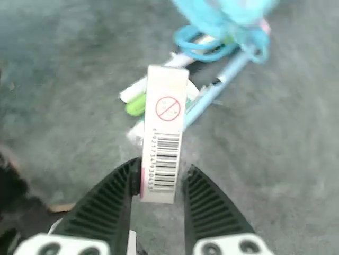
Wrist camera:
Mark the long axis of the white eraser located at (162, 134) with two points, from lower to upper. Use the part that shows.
(156, 202) and (167, 66)
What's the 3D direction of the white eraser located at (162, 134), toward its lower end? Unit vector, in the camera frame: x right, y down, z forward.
[-0.08, 0.93, 0.35]
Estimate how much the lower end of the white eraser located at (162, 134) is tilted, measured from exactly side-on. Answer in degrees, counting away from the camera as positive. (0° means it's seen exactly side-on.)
24
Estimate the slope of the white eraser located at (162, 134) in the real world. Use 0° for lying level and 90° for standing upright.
12 degrees
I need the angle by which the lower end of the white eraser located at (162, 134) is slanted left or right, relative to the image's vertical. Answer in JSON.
{"direction": "left", "degrees": 5}
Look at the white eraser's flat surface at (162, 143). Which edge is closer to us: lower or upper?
Upper
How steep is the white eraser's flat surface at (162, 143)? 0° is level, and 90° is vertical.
13 degrees
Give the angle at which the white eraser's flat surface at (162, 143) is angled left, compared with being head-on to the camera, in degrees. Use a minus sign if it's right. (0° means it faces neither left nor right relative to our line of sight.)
2
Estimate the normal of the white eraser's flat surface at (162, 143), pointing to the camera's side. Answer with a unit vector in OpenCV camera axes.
[-0.01, 0.35, -0.94]
